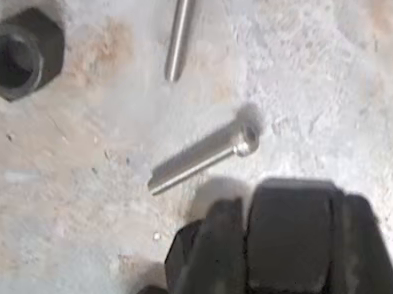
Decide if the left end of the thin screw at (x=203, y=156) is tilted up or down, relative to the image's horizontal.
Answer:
down
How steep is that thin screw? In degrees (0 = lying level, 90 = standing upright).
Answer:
5°
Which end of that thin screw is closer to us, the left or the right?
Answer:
right
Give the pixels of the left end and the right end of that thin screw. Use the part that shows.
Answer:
(x=147, y=185) and (x=257, y=128)
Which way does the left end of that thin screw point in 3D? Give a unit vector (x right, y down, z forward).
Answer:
x=-0.77, y=0.34, z=0.55
